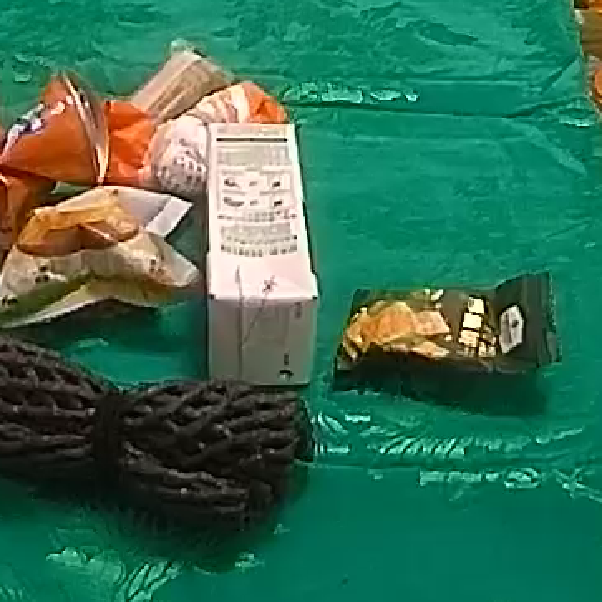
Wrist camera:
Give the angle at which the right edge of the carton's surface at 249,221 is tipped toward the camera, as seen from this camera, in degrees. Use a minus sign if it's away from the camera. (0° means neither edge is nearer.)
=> -3
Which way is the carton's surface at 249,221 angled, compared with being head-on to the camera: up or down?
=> up
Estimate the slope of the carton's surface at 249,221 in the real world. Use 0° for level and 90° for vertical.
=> 5°
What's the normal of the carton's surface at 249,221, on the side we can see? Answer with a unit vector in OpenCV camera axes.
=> [0.06, -0.73, -0.68]
